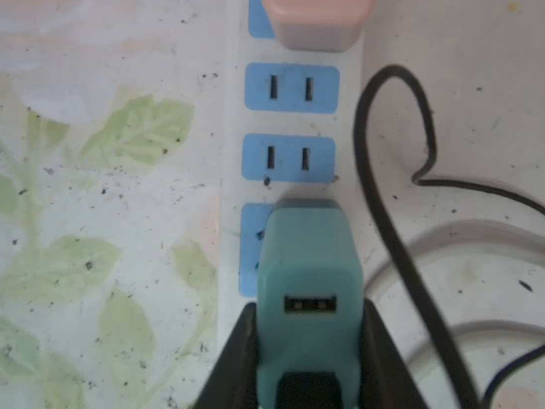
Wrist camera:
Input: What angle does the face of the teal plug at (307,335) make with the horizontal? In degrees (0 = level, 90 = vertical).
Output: 3 deg.
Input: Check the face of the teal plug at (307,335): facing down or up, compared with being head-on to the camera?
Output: Down.
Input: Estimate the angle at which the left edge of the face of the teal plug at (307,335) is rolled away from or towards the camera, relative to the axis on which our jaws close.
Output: Towards by 1 deg.
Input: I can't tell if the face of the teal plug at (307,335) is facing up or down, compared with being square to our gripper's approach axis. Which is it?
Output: Up.
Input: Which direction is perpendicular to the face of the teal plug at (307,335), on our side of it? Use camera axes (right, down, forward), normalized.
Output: [-0.08, 0.24, -0.97]
